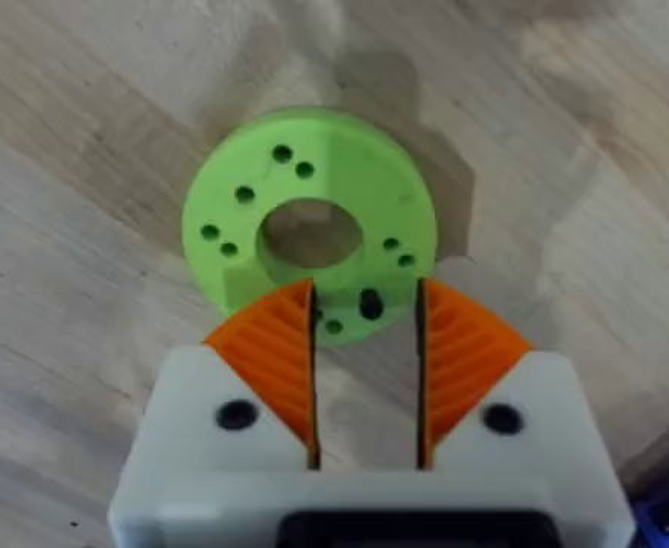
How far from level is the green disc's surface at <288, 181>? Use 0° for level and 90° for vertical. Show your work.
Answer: Normal (right, down, forward): [-0.01, 0.49, -0.87]
Up: [-0.02, 0.50, -0.87]
Result: 1°
